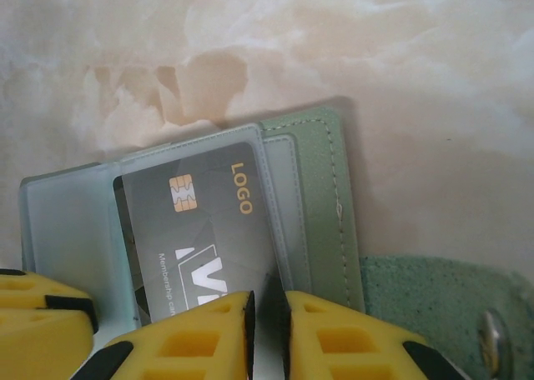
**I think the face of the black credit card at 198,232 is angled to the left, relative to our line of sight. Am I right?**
yes

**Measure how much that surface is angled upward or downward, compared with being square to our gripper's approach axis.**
upward by 24°

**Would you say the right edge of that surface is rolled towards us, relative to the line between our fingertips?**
yes

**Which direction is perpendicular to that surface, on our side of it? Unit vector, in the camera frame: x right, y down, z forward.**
(-0.38, 0.05, -0.92)

